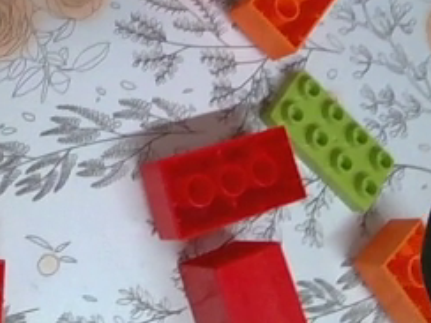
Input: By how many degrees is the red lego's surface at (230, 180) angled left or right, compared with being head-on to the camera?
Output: Right by 29 deg
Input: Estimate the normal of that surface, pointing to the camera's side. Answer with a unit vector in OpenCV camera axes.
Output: (0.47, -0.09, -0.88)
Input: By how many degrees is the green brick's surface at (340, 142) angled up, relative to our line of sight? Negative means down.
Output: 8
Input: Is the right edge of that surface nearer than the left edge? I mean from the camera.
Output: No
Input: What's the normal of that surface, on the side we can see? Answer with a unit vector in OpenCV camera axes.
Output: (0.46, -0.07, -0.88)
